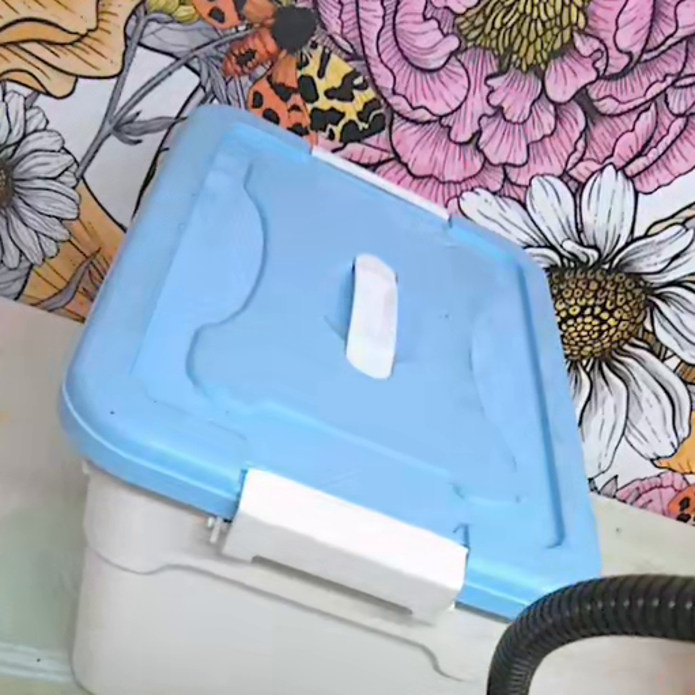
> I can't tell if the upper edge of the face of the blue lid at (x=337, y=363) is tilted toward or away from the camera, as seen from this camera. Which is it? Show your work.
Normal (right, down, forward): [0.36, -0.80, -0.47]
Result: away
